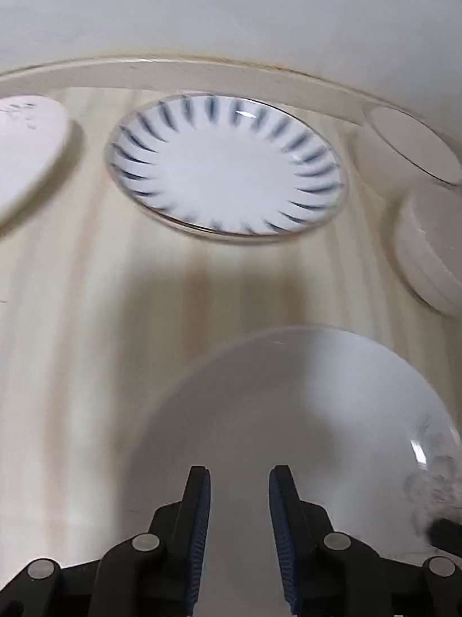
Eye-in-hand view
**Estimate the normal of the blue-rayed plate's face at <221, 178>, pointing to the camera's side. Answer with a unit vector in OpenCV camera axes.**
[0.18, -0.46, -0.87]

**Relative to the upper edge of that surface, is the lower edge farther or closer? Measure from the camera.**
closer

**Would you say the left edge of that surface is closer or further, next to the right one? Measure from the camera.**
closer

